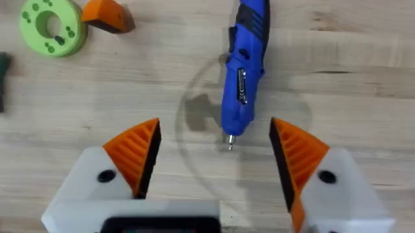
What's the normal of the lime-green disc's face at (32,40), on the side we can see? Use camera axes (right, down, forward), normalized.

x=-0.05, y=0.17, z=-0.98

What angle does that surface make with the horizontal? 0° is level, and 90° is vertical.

0°

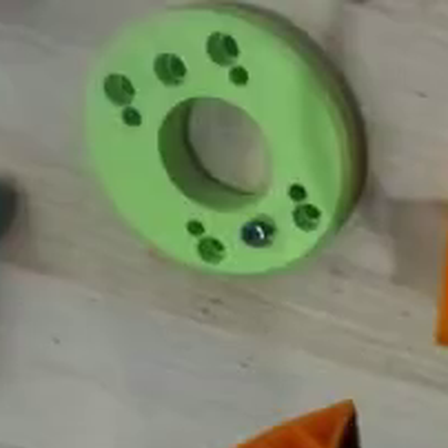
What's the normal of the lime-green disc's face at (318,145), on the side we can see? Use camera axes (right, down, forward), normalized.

x=-0.35, y=0.33, z=-0.88

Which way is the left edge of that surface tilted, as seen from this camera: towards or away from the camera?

Away

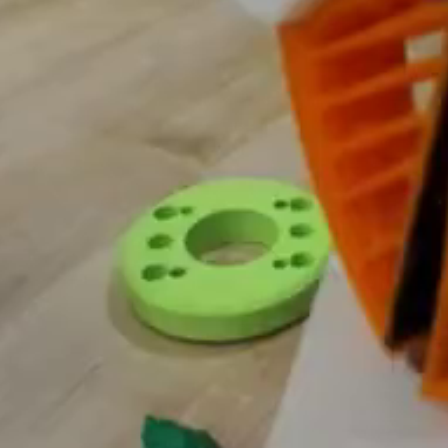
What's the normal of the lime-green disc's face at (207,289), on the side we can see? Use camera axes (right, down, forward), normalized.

x=-0.11, y=-0.76, z=-0.65

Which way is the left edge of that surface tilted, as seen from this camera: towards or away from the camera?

Away

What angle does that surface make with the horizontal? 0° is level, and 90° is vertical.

1°

